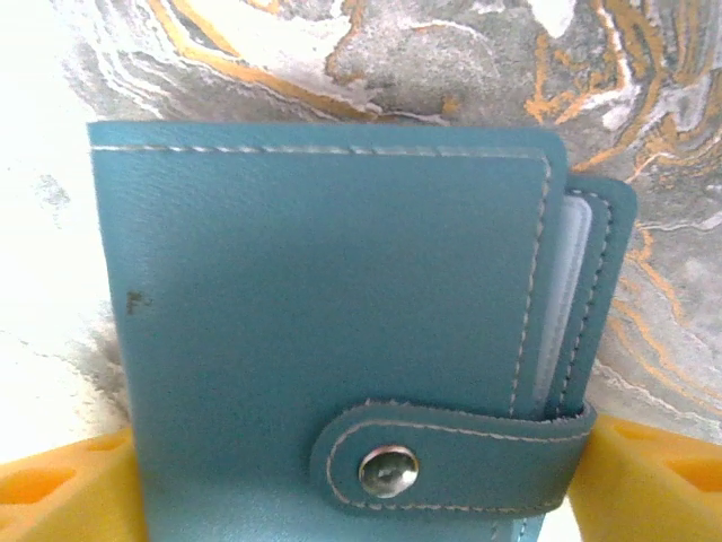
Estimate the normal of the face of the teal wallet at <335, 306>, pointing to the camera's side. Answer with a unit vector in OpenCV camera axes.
(0.08, 0.32, -0.95)
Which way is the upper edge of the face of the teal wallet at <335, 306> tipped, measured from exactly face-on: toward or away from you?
toward
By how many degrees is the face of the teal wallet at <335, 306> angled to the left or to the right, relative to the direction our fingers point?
right by 5°
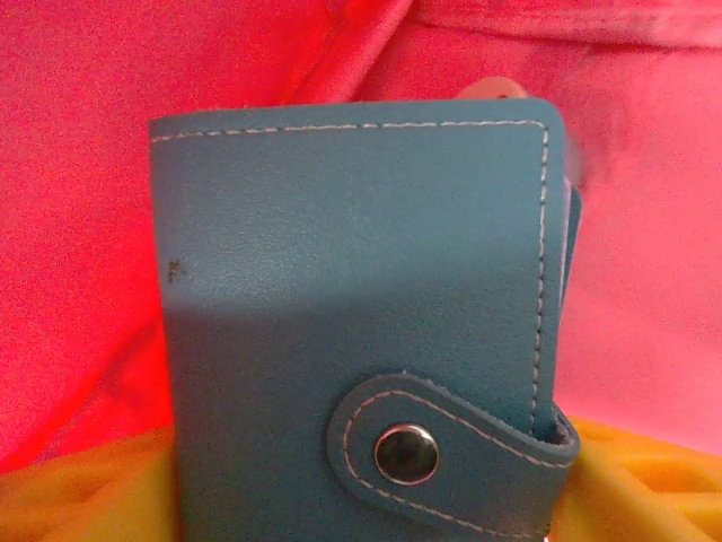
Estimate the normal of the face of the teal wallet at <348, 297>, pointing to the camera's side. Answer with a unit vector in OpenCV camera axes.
(0.02, 0.11, -0.99)
